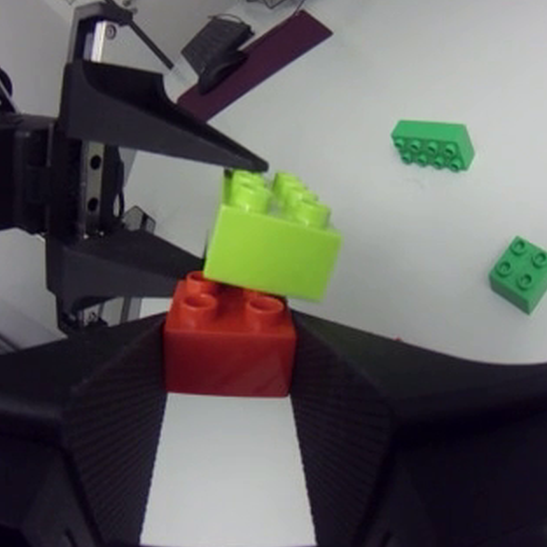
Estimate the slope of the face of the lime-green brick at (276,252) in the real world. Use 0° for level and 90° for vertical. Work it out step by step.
Normal (right, down, forward): (0.08, 0.38, -0.92)
Up: (-0.54, -0.52, -0.66)
Result: 68 deg
